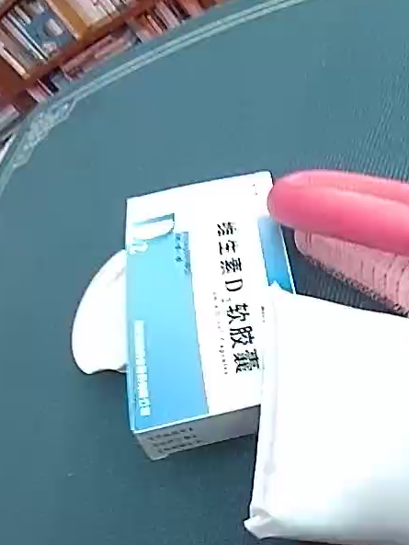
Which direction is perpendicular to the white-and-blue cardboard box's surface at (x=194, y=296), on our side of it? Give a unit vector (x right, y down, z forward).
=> [-0.25, -0.62, -0.75]
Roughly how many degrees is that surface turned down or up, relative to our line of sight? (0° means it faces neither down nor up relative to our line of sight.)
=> up by 37°
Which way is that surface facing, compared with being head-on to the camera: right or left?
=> left
